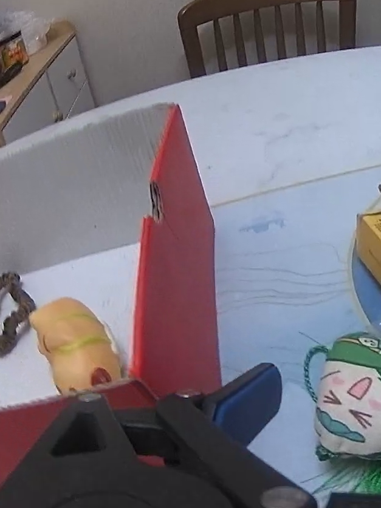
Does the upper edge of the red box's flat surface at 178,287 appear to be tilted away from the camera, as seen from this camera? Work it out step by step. Normal (right, down, forward): [0.95, -0.22, -0.23]
Result: Yes.
